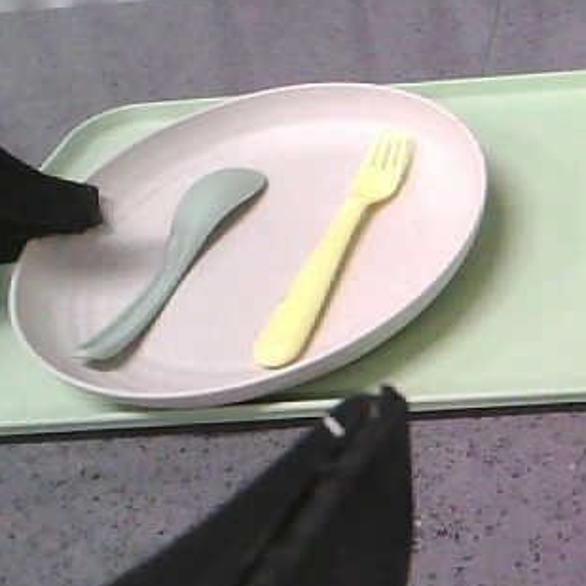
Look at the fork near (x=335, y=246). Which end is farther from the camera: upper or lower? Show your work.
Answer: Ends: upper (x=403, y=133); lower (x=263, y=366)
Axis, lower to upper (right, down, forward): (0.39, -0.68, 0.62)
Result: upper
